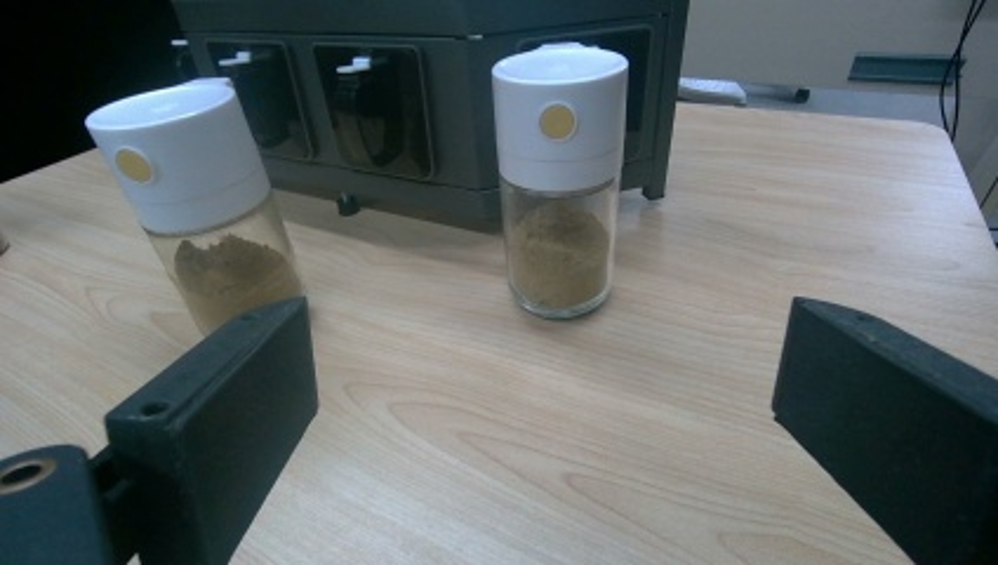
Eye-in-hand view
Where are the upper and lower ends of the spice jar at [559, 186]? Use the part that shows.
[559, 44] and [558, 316]
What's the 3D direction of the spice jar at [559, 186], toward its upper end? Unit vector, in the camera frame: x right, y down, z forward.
[-0.07, -0.80, -0.60]
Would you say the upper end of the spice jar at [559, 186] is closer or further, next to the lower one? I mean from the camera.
closer
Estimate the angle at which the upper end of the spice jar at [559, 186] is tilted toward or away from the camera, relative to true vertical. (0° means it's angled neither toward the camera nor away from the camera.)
1° toward the camera
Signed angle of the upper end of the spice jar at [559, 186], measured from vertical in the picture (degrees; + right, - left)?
0
